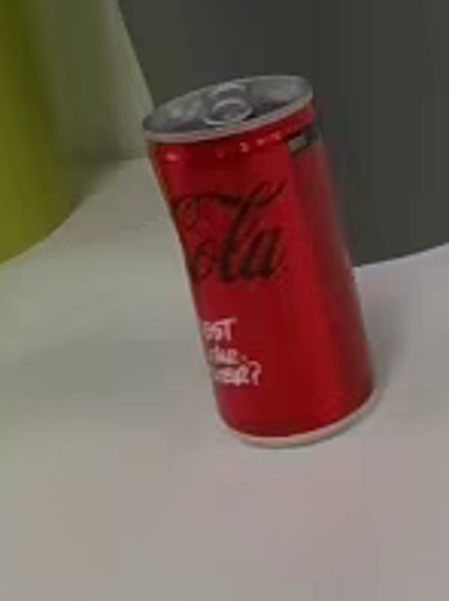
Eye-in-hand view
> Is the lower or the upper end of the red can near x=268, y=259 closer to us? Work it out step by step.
Ends: lower x=313, y=439; upper x=224, y=82
Axis, upper to lower (right, down, forward): x=0.24, y=0.88, z=0.42
Result: the upper end
